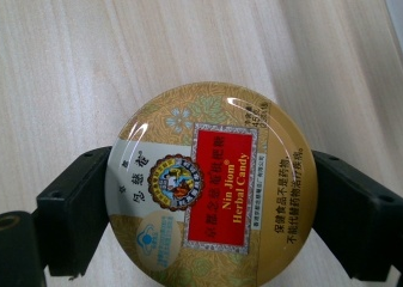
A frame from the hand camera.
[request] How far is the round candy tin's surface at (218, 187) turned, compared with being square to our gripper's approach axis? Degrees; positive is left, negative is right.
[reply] 3
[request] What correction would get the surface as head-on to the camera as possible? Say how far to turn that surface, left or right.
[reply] Turn it 5 deg left.
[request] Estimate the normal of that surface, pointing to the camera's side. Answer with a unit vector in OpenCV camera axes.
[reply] [0.03, -0.01, -1.00]
